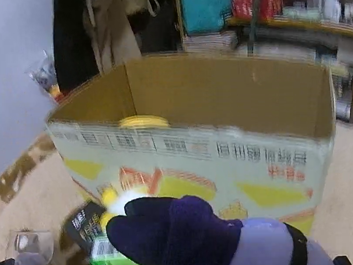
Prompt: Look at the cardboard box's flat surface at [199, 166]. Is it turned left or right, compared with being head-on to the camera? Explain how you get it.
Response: Normal (right, down, forward): [-0.39, 0.57, -0.72]
Result: Left.

